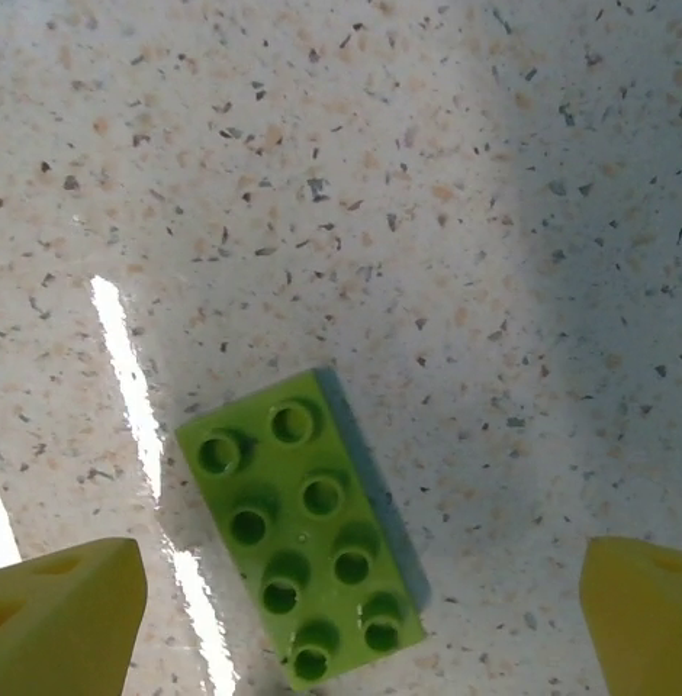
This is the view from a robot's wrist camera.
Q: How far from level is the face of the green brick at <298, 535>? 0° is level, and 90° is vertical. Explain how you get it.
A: Normal (right, down, forward): (0.03, 0.07, -1.00)
Up: (0.00, 0.07, -1.00)
Result: 2°
